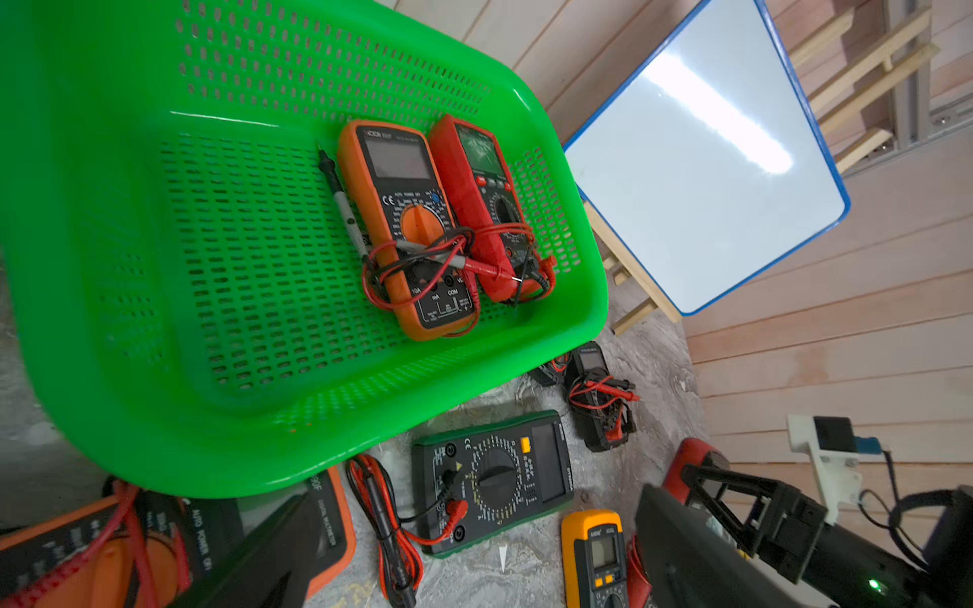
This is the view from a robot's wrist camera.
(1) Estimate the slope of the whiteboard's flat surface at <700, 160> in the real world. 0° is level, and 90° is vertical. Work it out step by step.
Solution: Normal (right, down, forward): (-0.03, 0.54, -0.84)
Up: (0.64, -0.29, -0.72)
Result: 65 degrees
